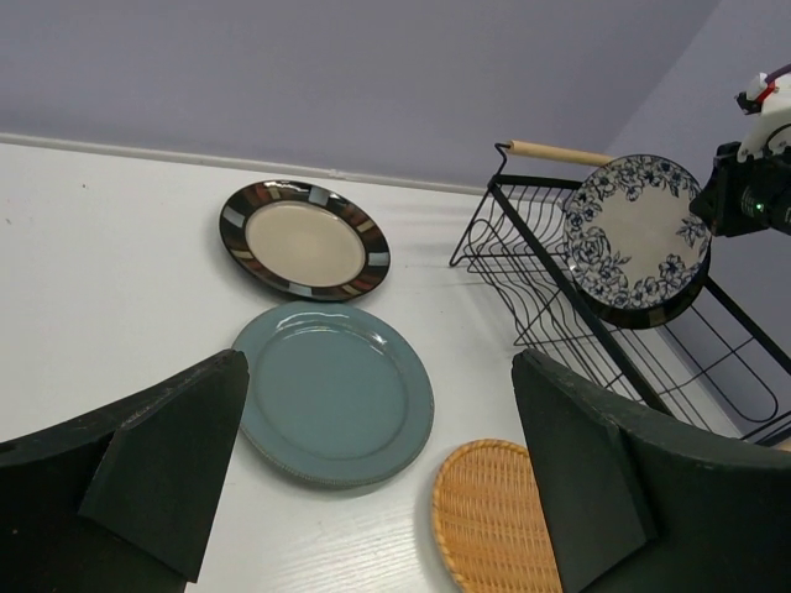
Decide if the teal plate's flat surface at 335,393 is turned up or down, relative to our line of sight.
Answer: Up
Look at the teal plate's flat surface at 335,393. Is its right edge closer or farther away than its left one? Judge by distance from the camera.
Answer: Farther away
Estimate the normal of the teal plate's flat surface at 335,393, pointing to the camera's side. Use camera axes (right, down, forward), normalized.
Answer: (0.35, -0.66, -0.67)
